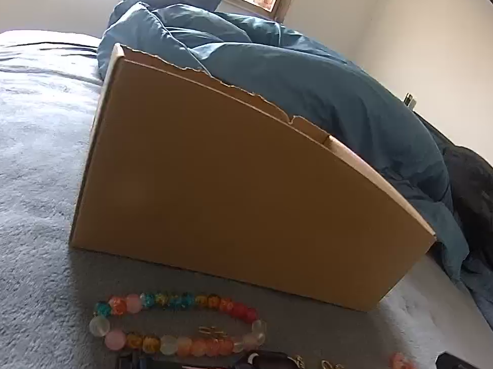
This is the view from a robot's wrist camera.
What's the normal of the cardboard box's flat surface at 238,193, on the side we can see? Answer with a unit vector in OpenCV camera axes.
x=0.30, y=0.50, z=-0.81

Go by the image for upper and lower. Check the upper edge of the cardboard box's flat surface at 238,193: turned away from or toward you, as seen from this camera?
Toward me

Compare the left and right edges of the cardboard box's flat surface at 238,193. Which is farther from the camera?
The right edge

